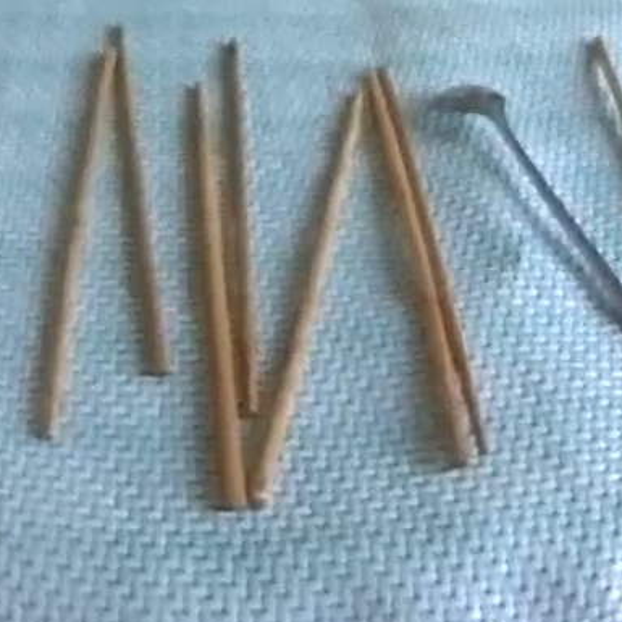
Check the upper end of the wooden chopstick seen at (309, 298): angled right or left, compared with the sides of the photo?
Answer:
right
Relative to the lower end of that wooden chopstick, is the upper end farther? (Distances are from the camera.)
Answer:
yep
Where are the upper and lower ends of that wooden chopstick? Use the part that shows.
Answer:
(359, 89) and (255, 505)
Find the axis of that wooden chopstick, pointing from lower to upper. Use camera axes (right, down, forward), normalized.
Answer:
[0.18, -0.73, 0.66]
